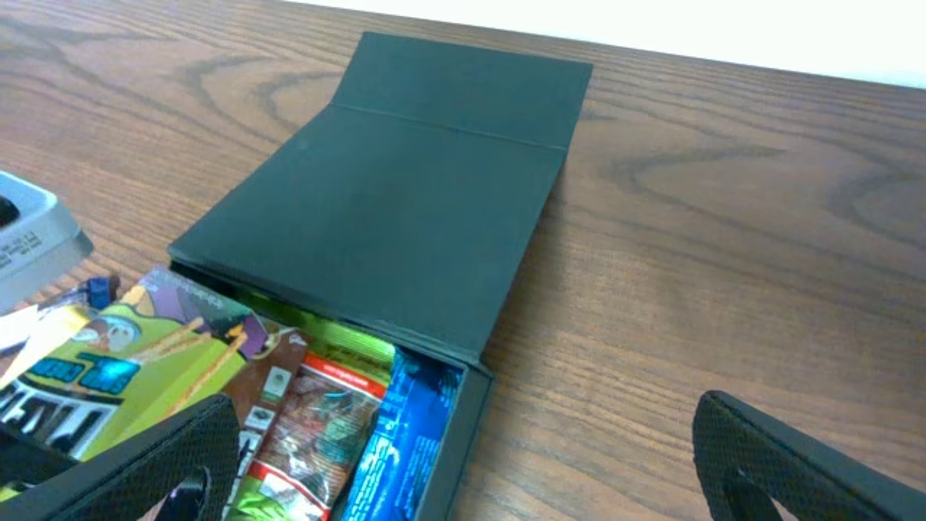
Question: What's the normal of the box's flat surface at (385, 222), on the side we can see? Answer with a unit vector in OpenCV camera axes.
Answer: [-0.01, -0.66, -0.75]

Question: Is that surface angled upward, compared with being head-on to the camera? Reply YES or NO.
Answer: YES

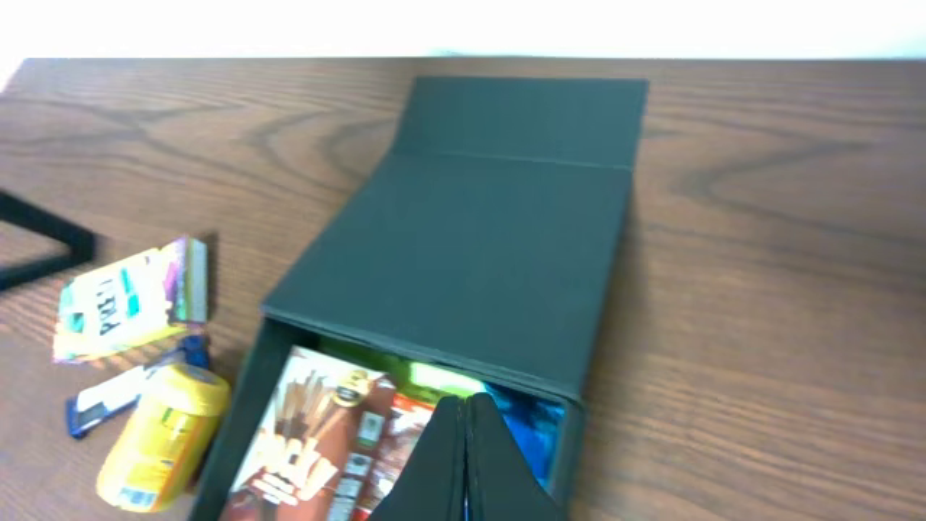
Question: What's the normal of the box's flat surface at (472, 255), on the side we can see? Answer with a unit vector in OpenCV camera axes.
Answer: [-0.14, -0.69, -0.71]

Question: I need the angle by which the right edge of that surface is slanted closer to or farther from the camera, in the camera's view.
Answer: closer by 10 deg

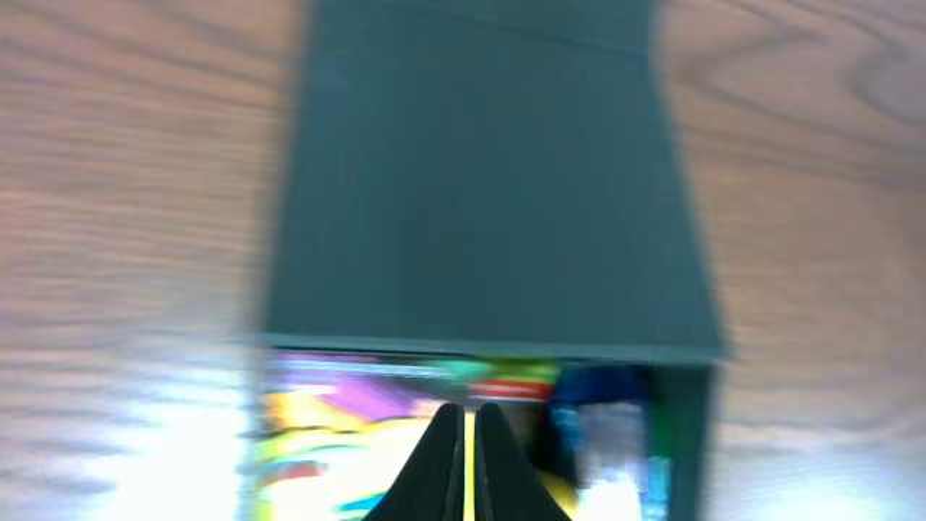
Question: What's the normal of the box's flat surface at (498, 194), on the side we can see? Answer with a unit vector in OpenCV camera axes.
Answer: [0.26, -0.38, -0.89]

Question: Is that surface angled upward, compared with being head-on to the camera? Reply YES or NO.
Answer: YES

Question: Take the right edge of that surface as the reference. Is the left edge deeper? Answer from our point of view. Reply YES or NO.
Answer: NO

